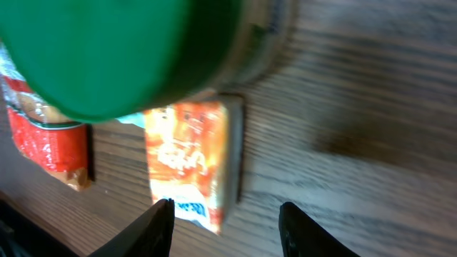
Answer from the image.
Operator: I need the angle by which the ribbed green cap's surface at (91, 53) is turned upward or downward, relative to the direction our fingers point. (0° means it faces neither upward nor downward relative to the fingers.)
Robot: upward by 11°
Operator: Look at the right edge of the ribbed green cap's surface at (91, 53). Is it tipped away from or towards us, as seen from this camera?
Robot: towards us
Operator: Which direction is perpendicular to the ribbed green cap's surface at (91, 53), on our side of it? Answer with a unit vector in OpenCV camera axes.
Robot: x=-0.39, y=0.22, z=-0.90
